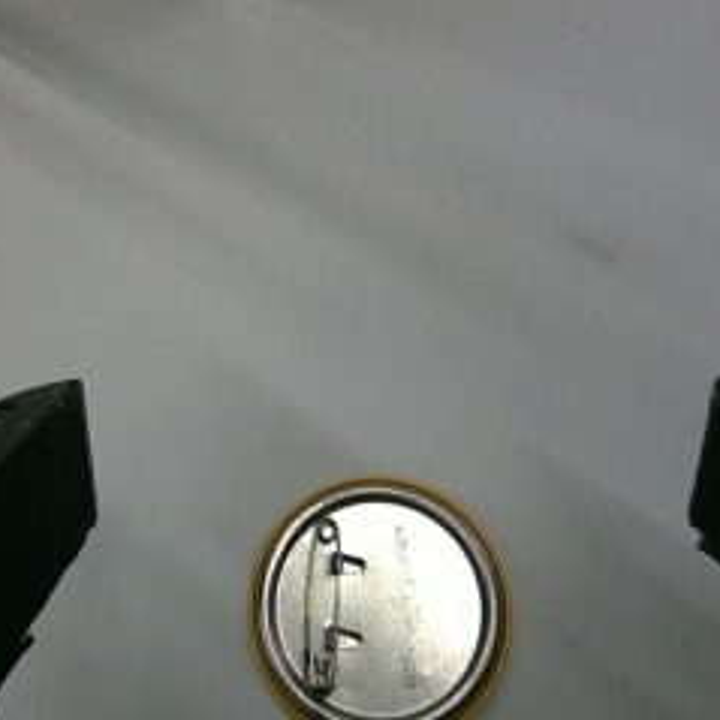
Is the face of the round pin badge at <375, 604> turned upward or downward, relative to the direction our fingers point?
Upward

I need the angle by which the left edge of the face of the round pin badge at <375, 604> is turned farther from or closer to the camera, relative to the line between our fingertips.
3° farther from the camera

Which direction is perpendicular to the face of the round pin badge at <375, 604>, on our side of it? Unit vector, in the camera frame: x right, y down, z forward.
x=-0.01, y=-0.45, z=-0.90

